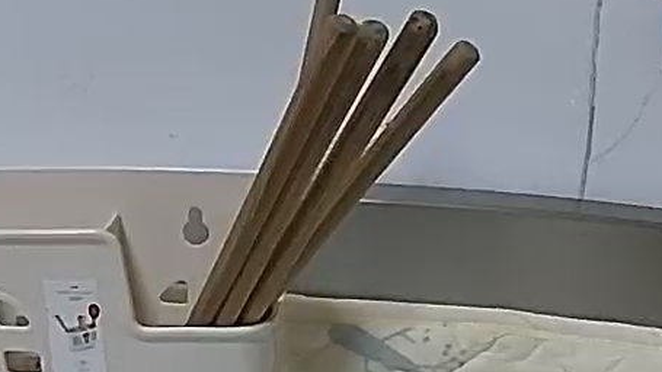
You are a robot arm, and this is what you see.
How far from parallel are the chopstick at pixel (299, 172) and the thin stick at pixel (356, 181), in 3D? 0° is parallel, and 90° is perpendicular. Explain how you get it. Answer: Ends: lower (224, 326); upper (374, 20)
Axis, upper to lower (right, down, forward): x=-0.34, y=0.63, z=0.70
Other ends: upper (472, 44); lower (240, 319)
Other axis, lower to upper: x=0.56, y=-0.68, z=-0.48
Result: 18 deg
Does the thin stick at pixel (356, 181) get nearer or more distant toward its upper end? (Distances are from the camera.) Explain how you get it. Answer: Ends: upper (472, 44); lower (240, 319)
Axis, lower to upper (right, down, forward): x=0.56, y=-0.68, z=-0.48
Result: nearer
